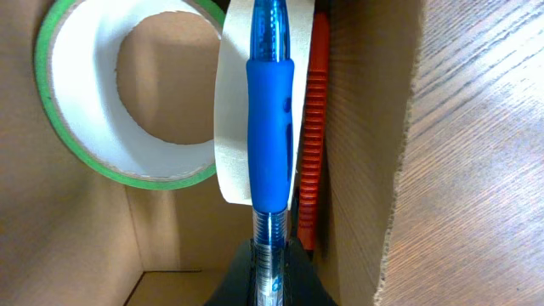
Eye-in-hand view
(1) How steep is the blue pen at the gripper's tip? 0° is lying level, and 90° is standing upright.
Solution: 2°.
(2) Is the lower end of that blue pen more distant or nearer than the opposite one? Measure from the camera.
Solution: More distant.
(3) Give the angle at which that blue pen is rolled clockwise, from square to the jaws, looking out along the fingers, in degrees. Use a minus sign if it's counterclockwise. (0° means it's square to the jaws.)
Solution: 0
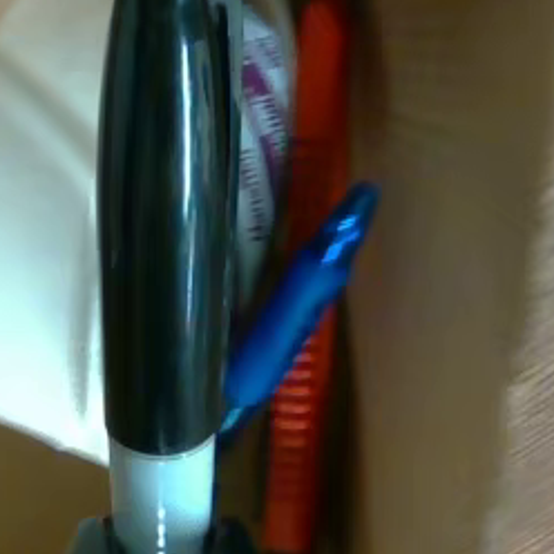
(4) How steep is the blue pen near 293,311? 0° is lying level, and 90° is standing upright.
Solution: 3°.
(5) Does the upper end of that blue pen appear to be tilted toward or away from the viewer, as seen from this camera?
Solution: Toward.
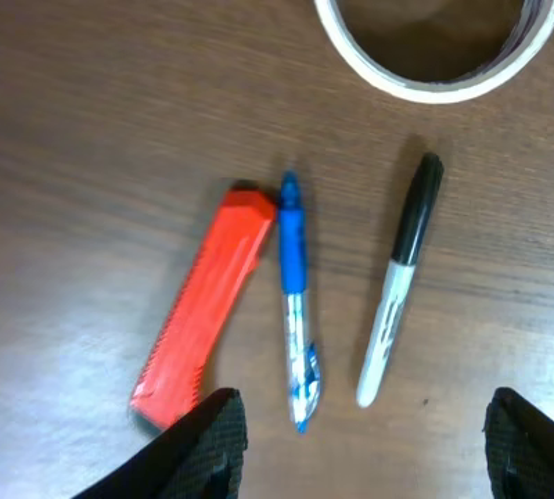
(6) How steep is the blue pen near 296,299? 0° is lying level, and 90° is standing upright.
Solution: 1°.
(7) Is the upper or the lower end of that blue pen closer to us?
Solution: The upper end.
